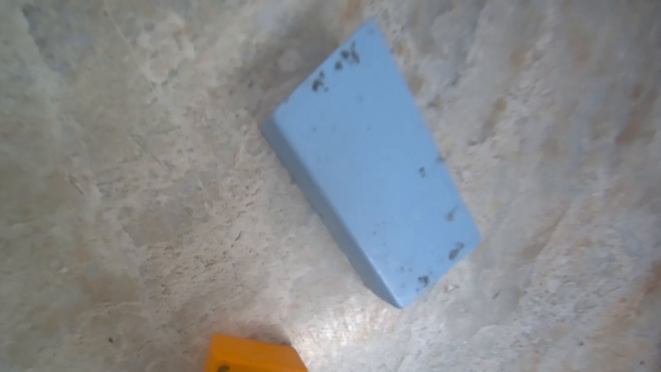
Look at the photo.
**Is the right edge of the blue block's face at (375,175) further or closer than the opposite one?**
further

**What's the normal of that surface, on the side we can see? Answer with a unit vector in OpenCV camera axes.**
(0.42, 0.03, -0.91)

